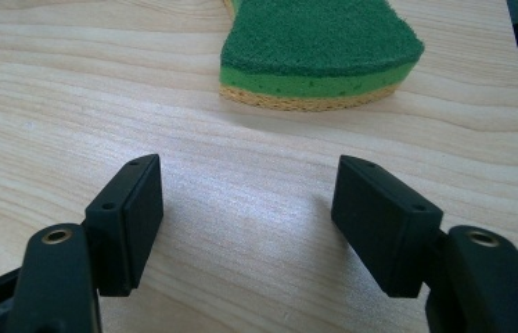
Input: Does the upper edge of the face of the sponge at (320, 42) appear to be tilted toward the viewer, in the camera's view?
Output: no
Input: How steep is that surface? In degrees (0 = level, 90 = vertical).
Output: 5°
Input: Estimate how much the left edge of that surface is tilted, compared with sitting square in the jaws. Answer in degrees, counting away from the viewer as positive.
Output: 1
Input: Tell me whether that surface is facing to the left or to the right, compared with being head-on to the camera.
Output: right
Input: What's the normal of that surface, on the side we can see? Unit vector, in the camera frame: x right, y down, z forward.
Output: x=0.11, y=-0.39, z=-0.91
